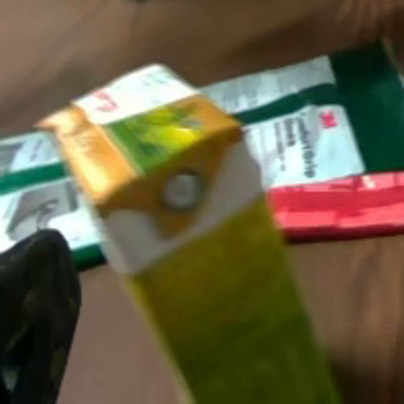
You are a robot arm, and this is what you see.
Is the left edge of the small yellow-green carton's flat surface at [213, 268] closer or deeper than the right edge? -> closer
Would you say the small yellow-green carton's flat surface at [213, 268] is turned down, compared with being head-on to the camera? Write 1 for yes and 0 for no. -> 1
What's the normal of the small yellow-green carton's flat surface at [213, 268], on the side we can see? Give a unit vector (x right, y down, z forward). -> (0.37, 0.48, -0.80)
